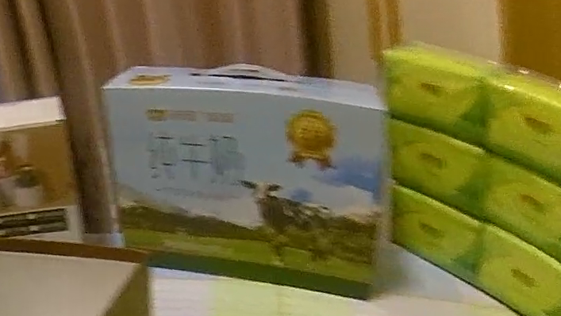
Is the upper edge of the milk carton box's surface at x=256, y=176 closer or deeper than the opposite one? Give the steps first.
Normal (right, down, forward): (-0.06, 0.26, -0.96)
Result: closer
